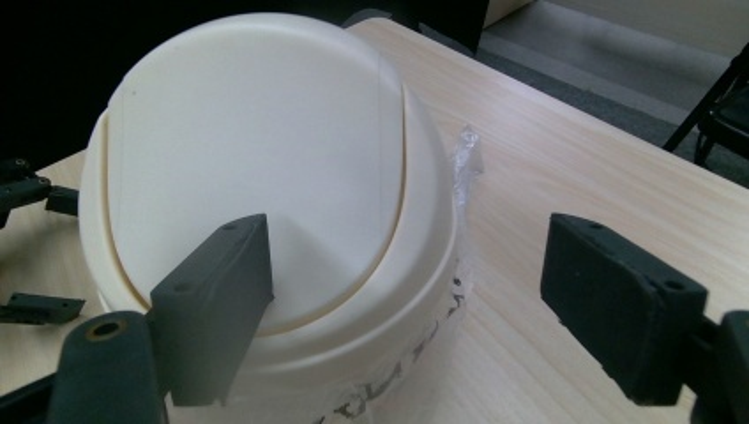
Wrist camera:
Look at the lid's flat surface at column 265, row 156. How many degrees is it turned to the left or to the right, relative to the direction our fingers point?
5° to the right
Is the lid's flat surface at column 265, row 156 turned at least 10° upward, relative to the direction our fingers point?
yes
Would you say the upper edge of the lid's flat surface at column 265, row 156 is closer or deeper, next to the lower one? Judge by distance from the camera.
deeper
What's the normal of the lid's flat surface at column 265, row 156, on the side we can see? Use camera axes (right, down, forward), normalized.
(0.09, -0.21, -0.97)
